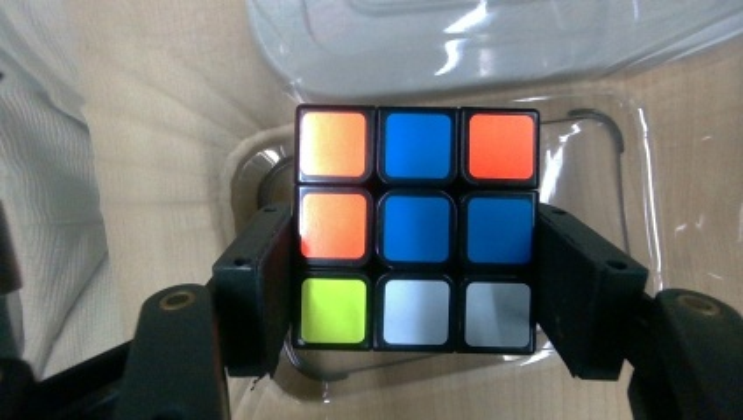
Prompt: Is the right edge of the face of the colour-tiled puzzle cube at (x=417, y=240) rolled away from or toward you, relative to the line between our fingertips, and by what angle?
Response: 1° toward me

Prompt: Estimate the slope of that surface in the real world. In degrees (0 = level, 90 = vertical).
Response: 8°

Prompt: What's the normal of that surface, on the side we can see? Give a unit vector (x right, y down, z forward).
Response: [-0.01, -0.01, -1.00]

